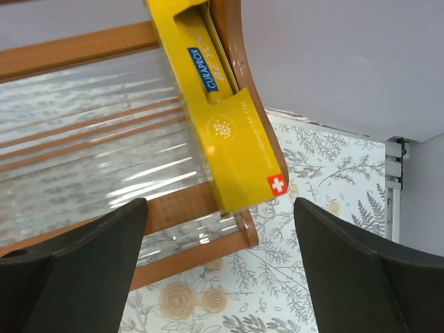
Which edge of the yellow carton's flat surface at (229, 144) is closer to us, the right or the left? the left edge
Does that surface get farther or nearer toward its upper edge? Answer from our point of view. farther
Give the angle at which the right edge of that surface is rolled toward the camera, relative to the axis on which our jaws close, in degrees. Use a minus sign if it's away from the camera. -7
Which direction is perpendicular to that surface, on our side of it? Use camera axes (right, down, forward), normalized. x=0.12, y=-0.27, z=-0.96
